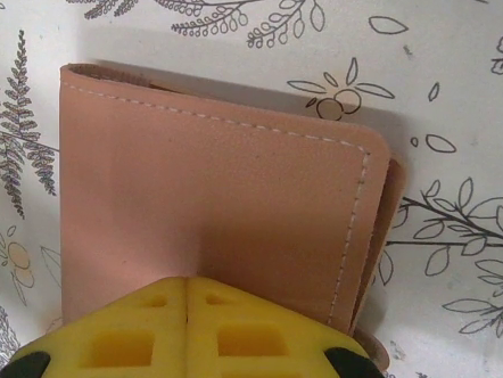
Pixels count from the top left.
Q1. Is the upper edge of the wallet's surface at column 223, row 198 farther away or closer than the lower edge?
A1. closer

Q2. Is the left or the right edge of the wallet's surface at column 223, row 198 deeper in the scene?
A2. left

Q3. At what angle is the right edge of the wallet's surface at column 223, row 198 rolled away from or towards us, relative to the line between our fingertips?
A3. towards by 29 degrees

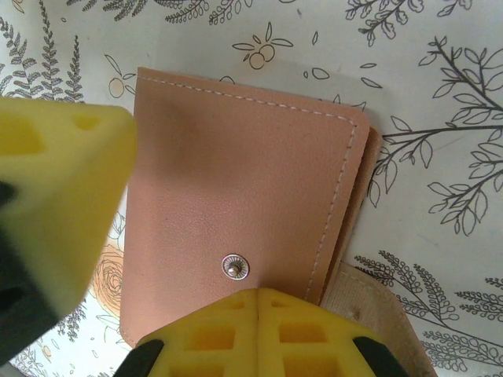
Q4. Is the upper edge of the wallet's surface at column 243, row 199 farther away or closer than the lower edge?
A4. closer

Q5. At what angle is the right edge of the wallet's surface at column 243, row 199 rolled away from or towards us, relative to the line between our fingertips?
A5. towards by 23 degrees

